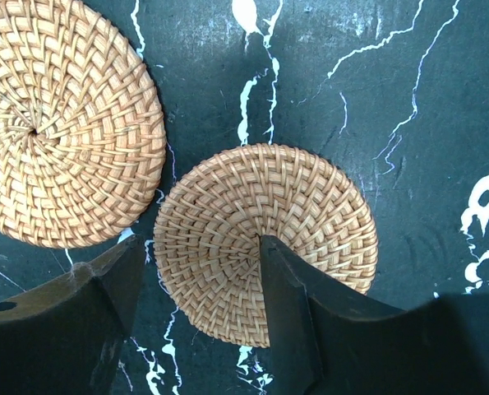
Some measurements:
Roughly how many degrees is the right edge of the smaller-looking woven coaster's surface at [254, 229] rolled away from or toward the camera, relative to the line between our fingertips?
8 degrees toward the camera.

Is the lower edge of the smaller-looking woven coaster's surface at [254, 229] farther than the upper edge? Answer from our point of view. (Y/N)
Y

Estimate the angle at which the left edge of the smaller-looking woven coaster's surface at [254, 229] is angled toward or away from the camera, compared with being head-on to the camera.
2 degrees away from the camera.

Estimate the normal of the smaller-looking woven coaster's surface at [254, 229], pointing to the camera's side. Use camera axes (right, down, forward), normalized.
(-0.05, 0.34, -0.94)

